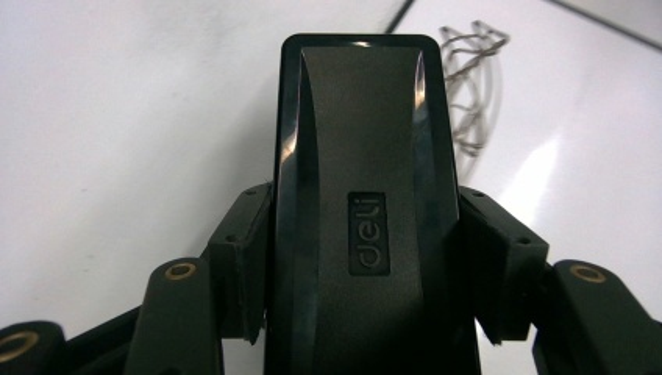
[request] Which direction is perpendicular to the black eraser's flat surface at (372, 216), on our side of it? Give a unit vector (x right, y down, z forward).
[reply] [0.04, -0.33, -0.94]
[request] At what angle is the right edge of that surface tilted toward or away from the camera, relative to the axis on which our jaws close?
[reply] Away from the camera by 2°.
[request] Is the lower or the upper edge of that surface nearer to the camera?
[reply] The lower edge.
